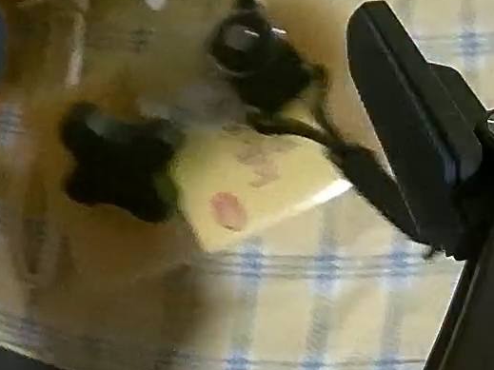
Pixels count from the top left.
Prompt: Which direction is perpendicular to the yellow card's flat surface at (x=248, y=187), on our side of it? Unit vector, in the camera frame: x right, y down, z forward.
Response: [-0.09, 0.02, -1.00]

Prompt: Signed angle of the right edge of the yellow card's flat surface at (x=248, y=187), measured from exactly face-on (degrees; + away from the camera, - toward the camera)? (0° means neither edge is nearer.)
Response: -5

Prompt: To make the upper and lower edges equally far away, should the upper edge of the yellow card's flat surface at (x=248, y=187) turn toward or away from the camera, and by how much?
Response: turn it away from the camera by 2°

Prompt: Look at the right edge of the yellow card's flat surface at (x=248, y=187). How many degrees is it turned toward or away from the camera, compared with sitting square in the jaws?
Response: toward by 12°

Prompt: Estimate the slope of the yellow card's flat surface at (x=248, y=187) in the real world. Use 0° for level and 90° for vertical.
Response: 3°

